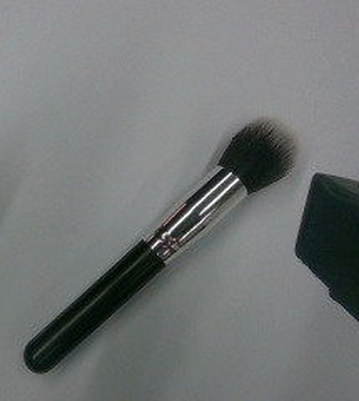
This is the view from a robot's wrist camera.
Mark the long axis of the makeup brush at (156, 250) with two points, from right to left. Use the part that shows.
(287, 130) and (27, 366)
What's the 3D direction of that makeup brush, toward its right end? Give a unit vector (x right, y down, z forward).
x=0.72, y=-0.67, z=0.15
